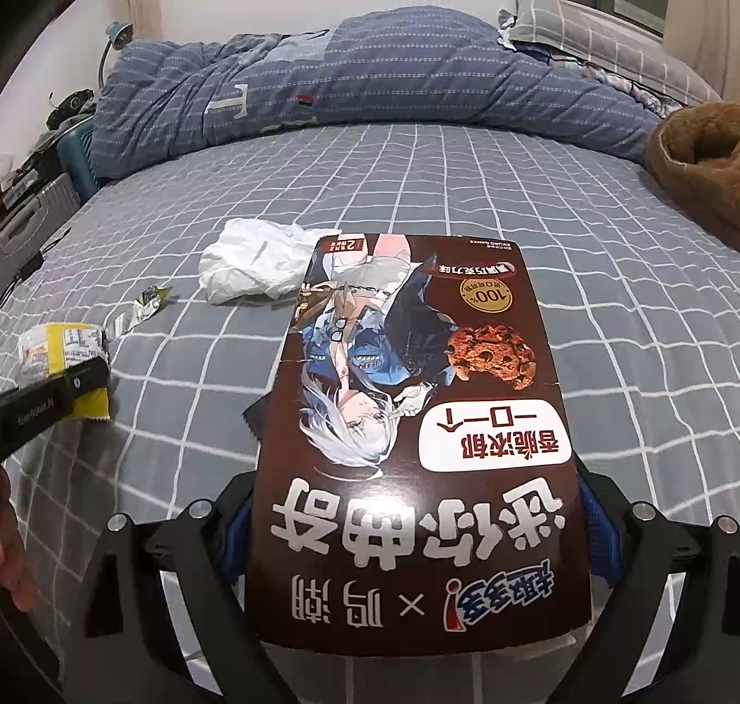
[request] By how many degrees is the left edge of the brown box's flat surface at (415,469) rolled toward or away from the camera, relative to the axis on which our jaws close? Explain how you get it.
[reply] Normal (right, down, forward): (-0.09, -0.58, -0.81)
Line between the fingertips: (0.99, 0.00, -0.16)
Result: toward the camera by 2°
